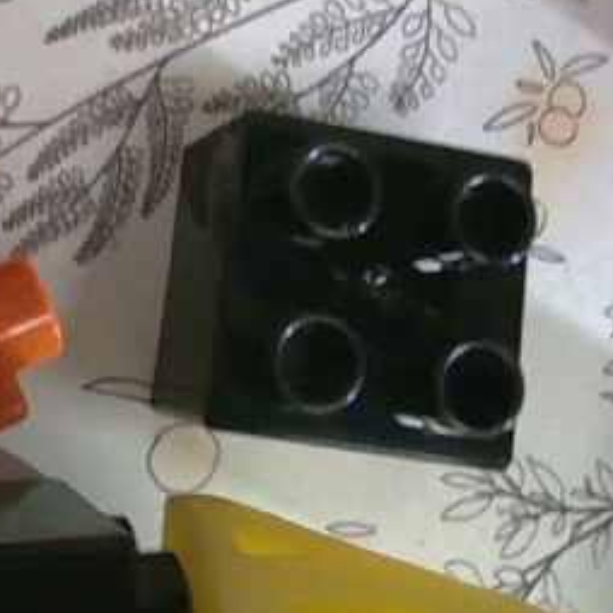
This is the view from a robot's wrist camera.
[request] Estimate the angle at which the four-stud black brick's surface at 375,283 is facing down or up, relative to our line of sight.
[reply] 4° up.
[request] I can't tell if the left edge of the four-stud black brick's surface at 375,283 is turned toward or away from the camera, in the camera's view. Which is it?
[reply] Toward.
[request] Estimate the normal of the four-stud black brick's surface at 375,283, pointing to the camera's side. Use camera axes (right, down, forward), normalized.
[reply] [0.37, -0.04, -0.93]
